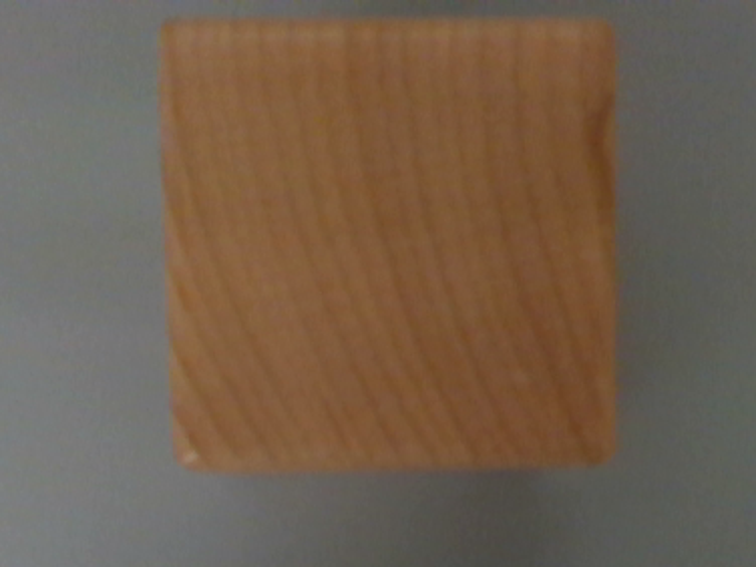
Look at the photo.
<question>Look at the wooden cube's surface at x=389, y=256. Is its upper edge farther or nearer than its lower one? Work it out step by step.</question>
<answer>Normal (right, down, forward): (0.01, -0.13, -0.99)
Result: farther</answer>
